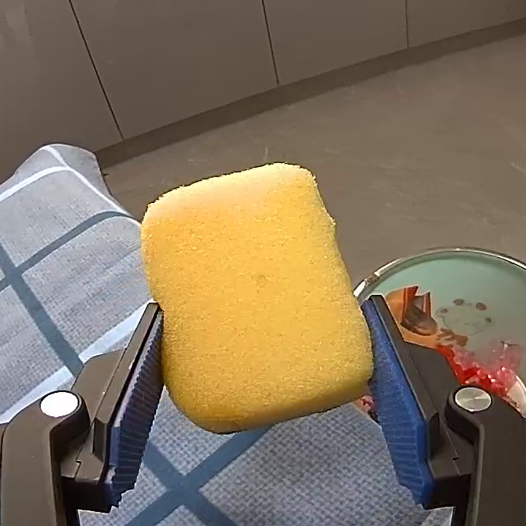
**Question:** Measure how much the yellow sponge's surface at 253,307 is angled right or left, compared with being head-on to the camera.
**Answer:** left by 4°

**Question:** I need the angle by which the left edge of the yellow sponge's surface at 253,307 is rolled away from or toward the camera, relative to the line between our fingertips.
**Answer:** away from the camera by 4°

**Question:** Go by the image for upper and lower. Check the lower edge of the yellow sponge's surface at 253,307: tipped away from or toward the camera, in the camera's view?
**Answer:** toward the camera

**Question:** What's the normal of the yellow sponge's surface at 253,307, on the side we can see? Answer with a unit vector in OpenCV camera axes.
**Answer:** (-0.05, -0.44, -0.90)

